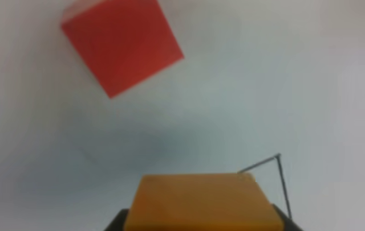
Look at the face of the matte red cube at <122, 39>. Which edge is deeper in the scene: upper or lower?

The lower edge.

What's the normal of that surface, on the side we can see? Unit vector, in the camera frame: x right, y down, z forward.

(0.19, 0.45, -0.87)

